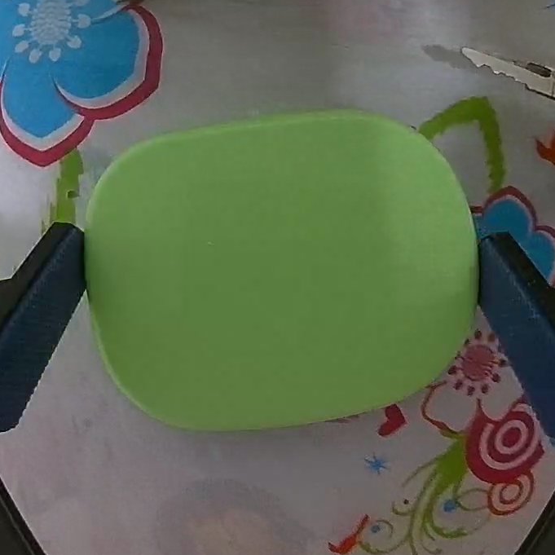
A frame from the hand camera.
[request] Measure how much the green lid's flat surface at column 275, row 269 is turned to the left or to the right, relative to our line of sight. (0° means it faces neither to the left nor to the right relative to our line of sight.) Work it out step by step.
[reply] Normal (right, down, forward): x=0.00, y=0.11, z=-0.99
Result: 0°.
